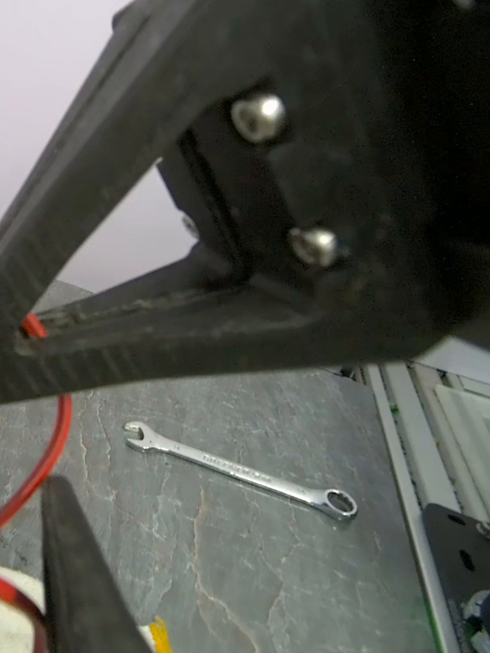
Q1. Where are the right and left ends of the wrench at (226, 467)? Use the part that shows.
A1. (356, 513) and (123, 431)

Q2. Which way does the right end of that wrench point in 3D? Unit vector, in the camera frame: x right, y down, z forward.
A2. x=0.95, y=0.23, z=0.20

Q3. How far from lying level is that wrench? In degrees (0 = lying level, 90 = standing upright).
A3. 1 deg

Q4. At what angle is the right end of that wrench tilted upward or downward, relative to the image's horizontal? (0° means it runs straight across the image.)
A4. 19 deg down

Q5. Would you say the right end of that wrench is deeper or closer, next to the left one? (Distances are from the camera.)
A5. deeper

